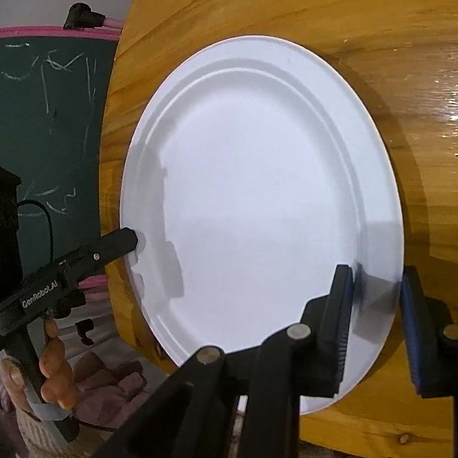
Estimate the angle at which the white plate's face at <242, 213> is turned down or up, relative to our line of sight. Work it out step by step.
Normal (right, down, forward): (-0.70, 0.13, -0.70)
Result: Down by 7 degrees
